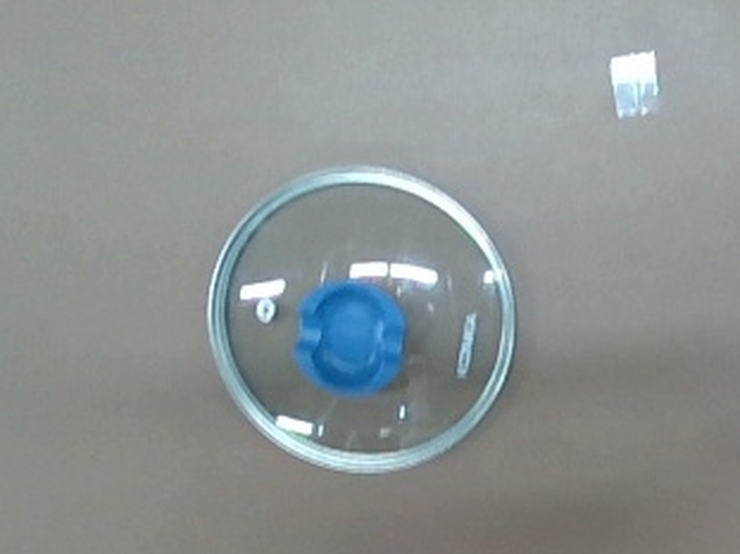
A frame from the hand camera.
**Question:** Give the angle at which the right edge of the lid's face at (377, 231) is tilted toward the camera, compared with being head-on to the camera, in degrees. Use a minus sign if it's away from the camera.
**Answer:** 8

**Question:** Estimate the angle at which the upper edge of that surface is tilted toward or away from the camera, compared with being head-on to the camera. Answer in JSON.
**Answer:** {"direction": "toward", "degrees": 2}

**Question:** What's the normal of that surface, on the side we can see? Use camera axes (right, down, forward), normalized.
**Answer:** [-0.14, 0.08, -0.99]

